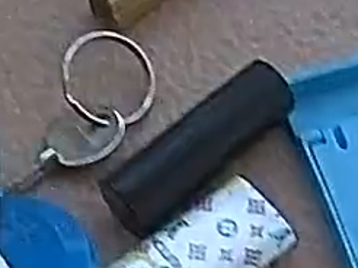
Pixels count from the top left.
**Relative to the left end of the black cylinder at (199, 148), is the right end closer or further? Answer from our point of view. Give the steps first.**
Ends: right (285, 77); left (111, 218)
Axis, left to right (right, down, forward): [0.74, -0.58, 0.35]
Result: further

